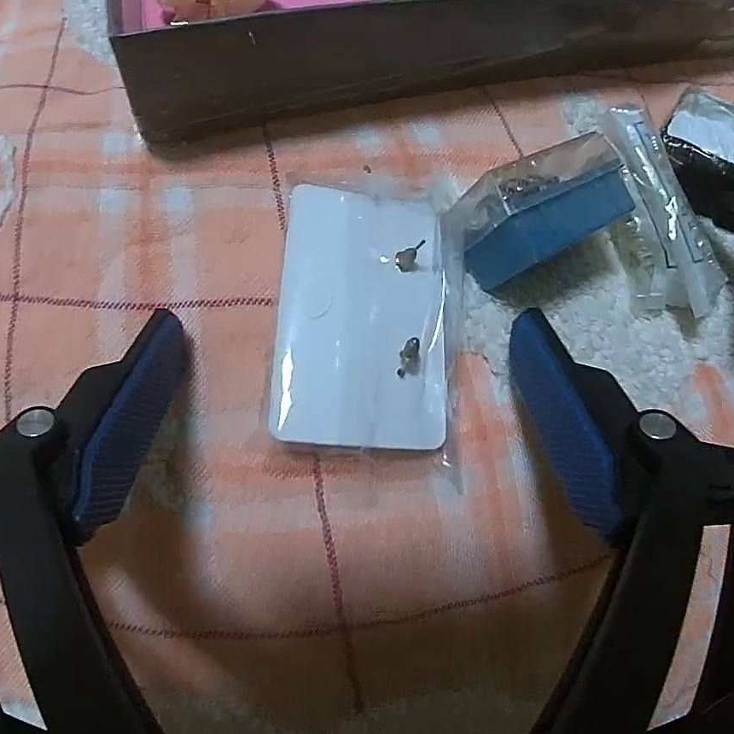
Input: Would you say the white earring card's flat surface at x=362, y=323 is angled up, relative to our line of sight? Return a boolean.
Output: true
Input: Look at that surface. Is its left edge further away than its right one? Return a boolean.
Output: false
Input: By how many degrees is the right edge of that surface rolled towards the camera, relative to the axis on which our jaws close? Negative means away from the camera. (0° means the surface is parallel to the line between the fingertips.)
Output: -18
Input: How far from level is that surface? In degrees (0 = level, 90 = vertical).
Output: 14°
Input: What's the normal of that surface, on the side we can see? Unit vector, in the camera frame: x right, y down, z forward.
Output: x=0.36, y=-0.22, z=-0.90
